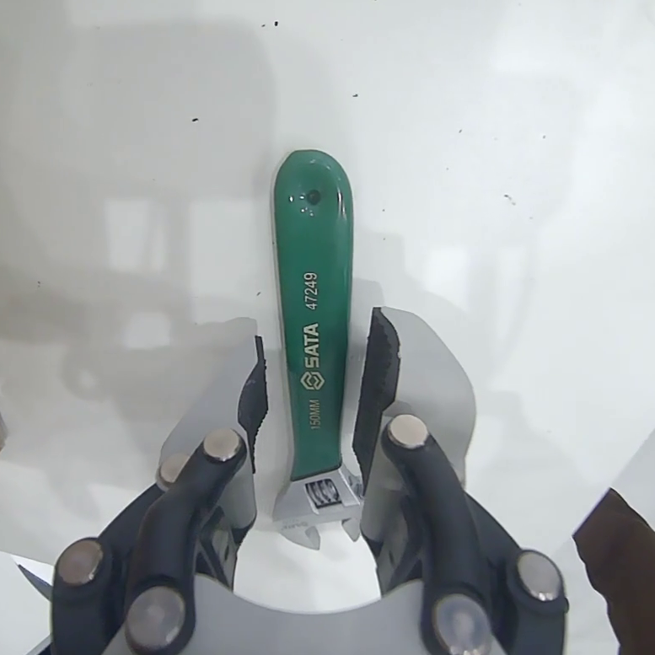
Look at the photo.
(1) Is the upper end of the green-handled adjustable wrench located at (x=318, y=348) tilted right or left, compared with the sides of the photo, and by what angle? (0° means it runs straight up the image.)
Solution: 1 degree left
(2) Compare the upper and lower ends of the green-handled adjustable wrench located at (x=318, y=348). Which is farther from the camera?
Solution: lower
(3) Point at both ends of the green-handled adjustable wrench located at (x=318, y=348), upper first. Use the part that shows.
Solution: (x=314, y=150) and (x=321, y=548)
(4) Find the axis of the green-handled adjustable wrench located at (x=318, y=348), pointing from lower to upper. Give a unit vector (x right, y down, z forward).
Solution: (-0.01, -0.90, -0.44)
